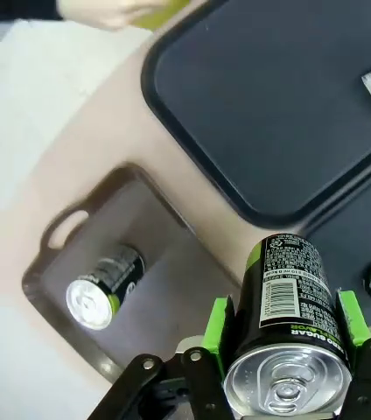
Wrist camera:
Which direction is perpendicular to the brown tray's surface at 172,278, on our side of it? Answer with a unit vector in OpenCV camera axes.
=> x=-0.20, y=0.25, z=-0.95
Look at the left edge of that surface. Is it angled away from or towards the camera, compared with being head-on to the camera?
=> away
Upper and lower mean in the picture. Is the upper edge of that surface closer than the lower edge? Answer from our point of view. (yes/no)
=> yes
